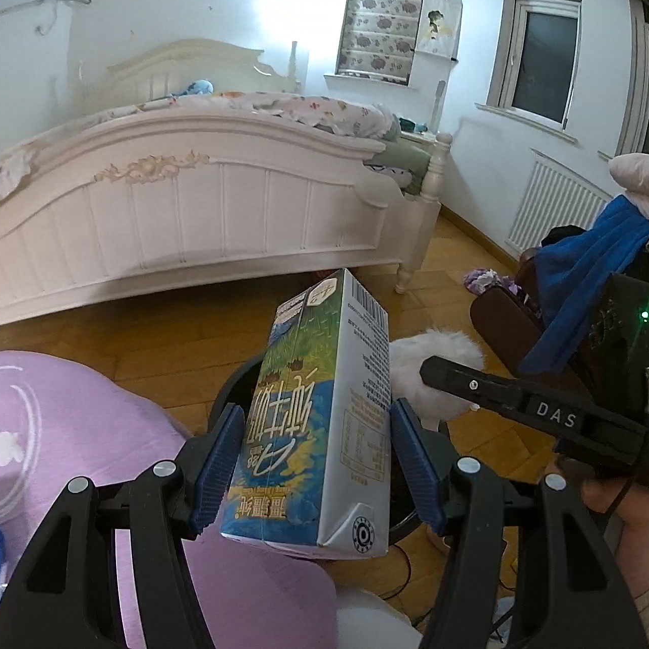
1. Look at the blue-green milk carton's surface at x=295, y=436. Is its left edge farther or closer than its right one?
Farther
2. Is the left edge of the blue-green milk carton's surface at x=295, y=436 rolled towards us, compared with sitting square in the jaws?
No
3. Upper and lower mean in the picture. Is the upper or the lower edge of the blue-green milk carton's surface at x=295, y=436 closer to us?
Lower
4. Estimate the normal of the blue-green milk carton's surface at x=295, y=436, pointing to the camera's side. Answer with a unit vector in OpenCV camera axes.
x=-0.59, y=-0.58, z=-0.56
